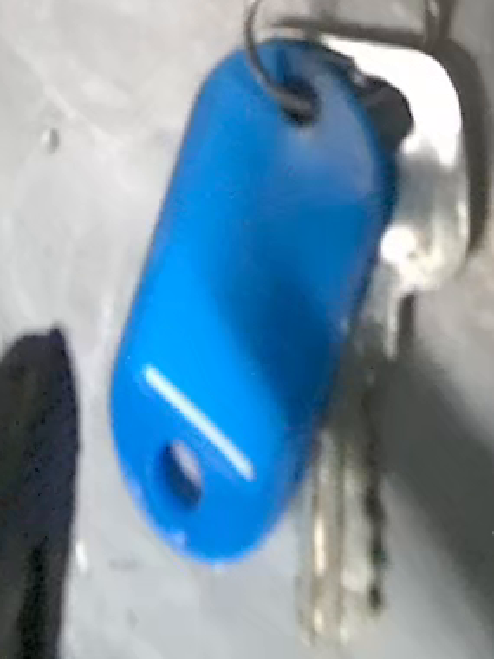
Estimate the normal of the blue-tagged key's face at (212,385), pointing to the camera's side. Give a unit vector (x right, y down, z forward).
[-0.56, 0.42, -0.72]
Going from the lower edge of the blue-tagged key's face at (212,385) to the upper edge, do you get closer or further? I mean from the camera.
closer
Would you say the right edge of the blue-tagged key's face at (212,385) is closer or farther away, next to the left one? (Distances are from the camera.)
closer
